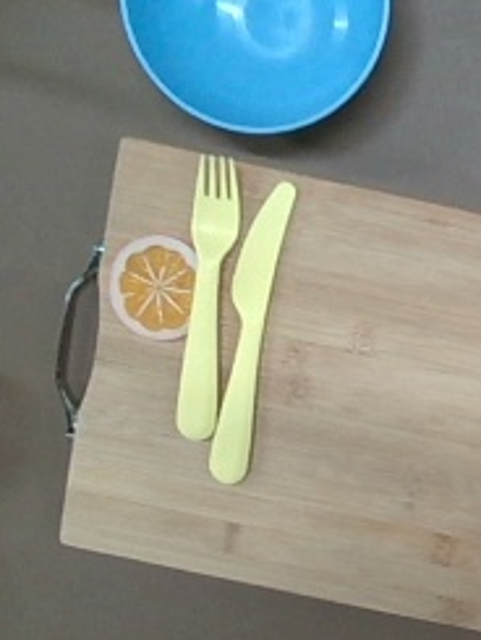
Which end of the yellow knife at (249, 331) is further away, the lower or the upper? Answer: lower
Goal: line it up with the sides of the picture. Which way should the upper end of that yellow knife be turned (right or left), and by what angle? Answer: turn it 8 deg left
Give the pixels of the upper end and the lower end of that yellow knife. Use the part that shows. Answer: (271, 180) and (228, 482)
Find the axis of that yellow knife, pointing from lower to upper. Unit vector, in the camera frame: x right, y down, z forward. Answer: x=0.14, y=-0.98, z=-0.14
